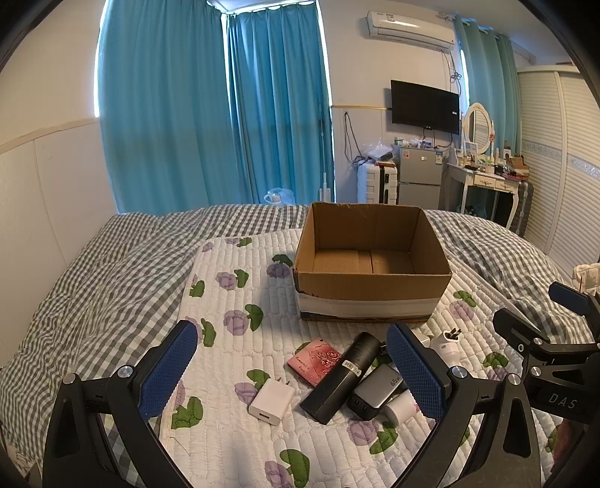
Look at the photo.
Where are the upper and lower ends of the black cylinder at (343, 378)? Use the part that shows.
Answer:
(373, 335) and (311, 418)
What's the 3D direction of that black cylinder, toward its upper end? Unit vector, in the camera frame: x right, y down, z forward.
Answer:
(0.62, -0.43, 0.66)
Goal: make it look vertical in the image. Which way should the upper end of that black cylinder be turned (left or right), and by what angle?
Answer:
turn it 37° left
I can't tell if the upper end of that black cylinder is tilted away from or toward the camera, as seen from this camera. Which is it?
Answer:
away from the camera
